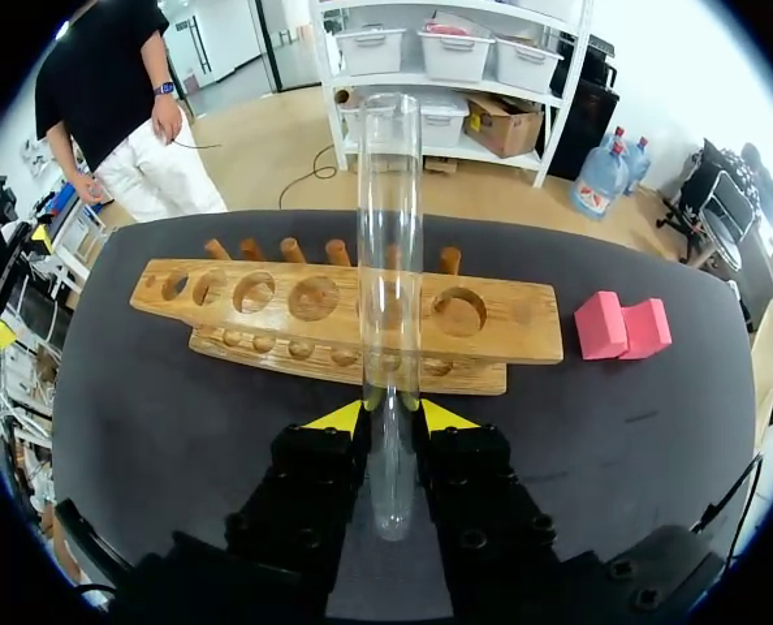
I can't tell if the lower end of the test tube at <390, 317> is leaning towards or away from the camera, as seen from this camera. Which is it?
Away.
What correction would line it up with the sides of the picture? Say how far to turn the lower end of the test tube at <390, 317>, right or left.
Turn it 1° left.
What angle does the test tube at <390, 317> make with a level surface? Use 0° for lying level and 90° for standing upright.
31°.
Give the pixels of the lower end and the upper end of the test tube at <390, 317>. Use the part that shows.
<394, 539> and <390, 94>
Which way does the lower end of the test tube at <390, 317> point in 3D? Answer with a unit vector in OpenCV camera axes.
[0.01, 0.99, 0.11]
